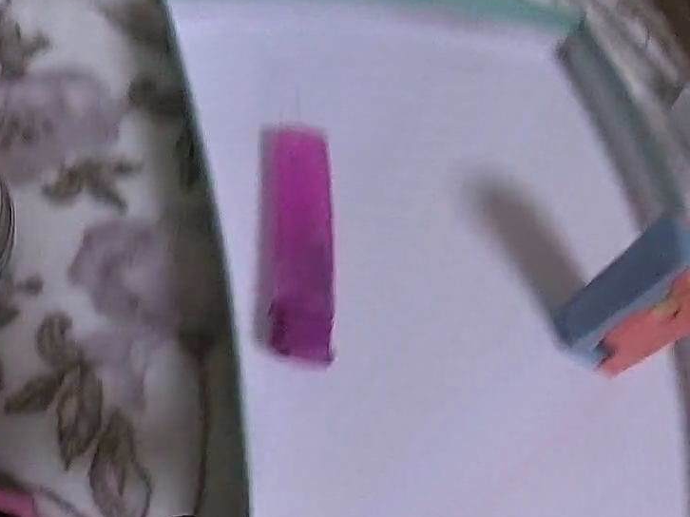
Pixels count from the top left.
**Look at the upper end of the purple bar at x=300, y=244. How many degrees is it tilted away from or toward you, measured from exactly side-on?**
away from me by 33 deg

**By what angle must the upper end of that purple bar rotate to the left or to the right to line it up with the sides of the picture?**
turn it to the right by 1 deg

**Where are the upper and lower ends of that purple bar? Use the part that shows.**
x=294, y=126 and x=296, y=362

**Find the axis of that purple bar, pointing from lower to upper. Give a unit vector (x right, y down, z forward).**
(-0.01, -0.86, 0.50)

